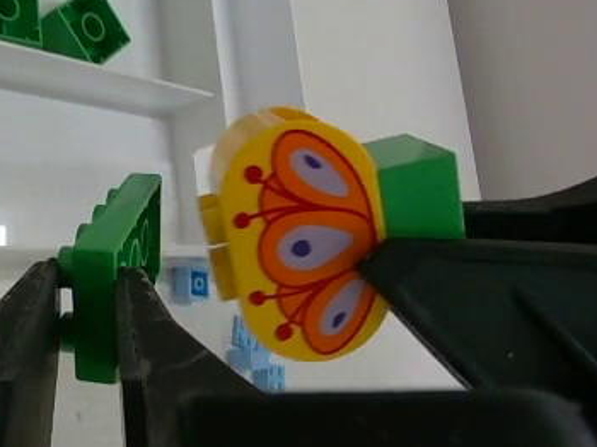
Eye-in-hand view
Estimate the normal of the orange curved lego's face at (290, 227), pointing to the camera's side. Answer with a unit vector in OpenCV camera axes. (0.22, 0.22, -0.95)
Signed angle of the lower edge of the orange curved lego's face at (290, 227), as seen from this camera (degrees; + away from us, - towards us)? 13
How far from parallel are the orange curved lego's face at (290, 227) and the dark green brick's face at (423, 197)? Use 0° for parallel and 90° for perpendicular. 1 degree.
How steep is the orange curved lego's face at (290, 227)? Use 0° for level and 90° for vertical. 50 degrees.
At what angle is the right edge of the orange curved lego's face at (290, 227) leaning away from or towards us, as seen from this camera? Away by 12 degrees.
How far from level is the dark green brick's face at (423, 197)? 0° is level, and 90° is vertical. 51 degrees.
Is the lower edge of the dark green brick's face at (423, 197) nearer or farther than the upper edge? Farther.
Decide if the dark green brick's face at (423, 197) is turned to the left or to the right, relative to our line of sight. Right.
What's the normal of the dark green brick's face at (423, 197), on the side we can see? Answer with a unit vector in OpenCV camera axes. (0.20, 0.21, -0.96)
